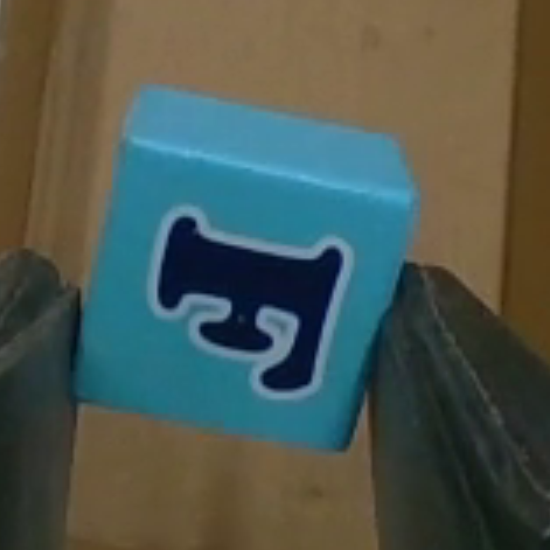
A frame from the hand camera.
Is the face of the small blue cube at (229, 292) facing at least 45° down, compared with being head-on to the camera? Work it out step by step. Normal (right, down, forward): (-0.03, 0.37, -0.93)
Result: No.
